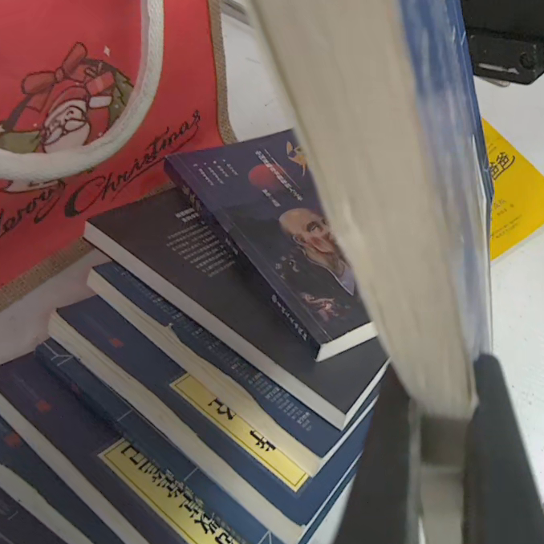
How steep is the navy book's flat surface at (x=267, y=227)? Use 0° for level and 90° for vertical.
9°.
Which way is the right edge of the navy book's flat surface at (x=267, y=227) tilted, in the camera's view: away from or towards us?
Away.
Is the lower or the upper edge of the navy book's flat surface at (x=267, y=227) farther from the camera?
Upper.
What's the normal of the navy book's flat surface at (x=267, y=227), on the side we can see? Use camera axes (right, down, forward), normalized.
[0.15, -0.61, -0.78]
